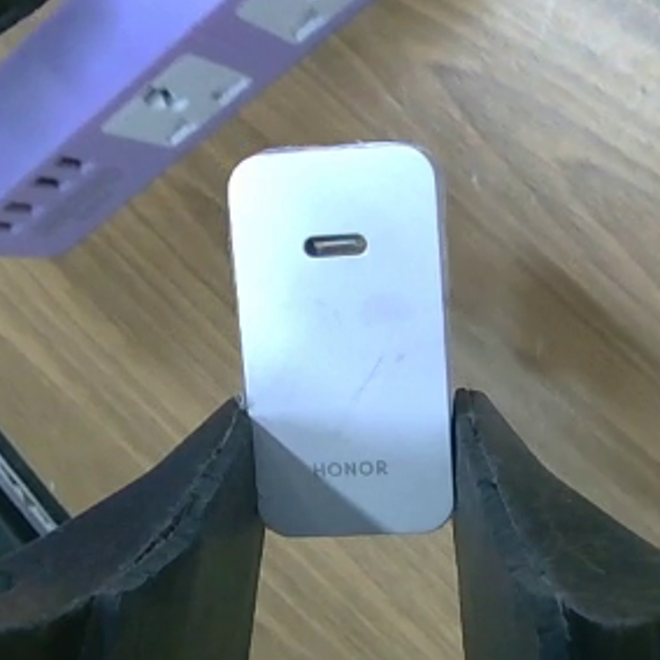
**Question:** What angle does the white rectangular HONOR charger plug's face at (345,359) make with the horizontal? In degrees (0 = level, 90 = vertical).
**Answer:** 23 degrees

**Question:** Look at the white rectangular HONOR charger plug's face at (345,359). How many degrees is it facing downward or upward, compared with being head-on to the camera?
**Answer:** 12 degrees down

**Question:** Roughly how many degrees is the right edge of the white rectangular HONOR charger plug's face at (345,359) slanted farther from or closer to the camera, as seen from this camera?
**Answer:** 5 degrees closer

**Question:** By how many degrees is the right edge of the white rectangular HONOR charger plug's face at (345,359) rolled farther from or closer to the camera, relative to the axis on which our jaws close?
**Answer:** 2 degrees closer

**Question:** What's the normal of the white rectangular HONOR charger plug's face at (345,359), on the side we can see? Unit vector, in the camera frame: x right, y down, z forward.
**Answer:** x=-0.10, y=0.17, z=-0.98

